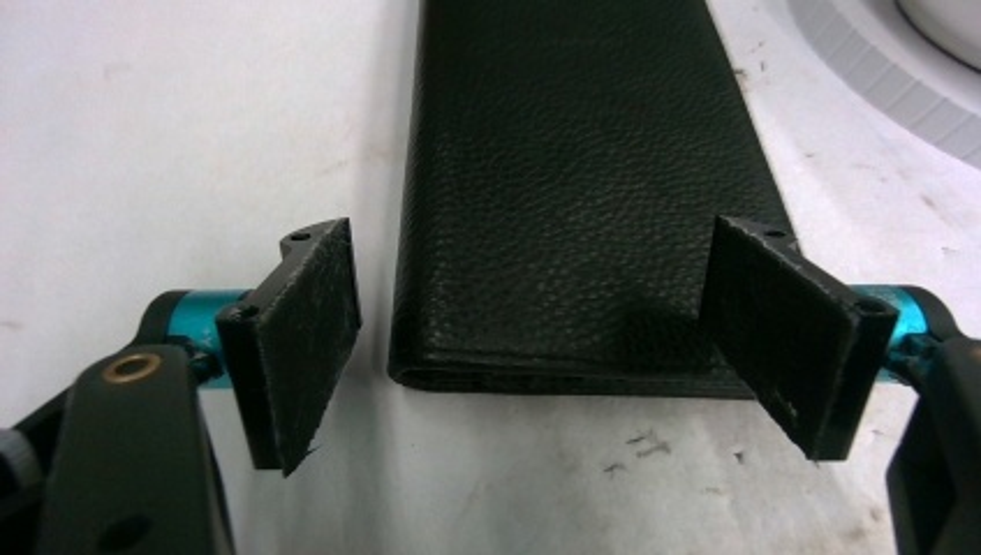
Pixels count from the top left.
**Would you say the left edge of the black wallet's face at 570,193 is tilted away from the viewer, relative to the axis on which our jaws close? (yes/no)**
No

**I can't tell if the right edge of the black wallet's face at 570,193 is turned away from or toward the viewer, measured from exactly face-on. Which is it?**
Away from the viewer

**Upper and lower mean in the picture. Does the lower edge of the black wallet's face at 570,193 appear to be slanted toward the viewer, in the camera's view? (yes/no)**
Yes

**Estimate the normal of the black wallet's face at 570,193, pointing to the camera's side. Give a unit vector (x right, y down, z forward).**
x=0.16, y=-0.46, z=-0.87

